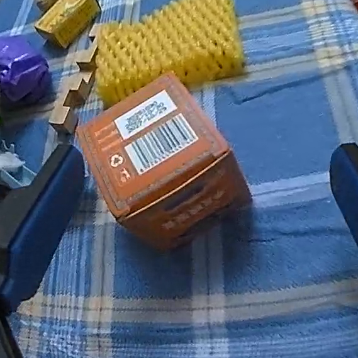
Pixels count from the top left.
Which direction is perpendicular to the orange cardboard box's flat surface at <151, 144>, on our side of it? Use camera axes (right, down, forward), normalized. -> (-0.29, -0.38, -0.88)
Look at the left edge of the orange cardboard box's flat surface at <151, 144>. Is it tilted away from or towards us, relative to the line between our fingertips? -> Away from us.
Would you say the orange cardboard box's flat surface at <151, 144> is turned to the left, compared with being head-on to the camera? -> Yes.
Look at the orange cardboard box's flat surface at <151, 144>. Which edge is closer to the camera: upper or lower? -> The lower edge.
